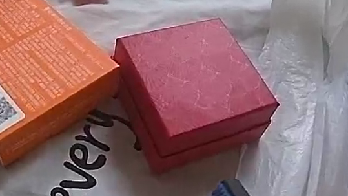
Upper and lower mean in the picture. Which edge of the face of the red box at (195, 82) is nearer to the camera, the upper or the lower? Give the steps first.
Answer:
Normal (right, down, forward): [0.19, -0.57, -0.80]
Result: Lower
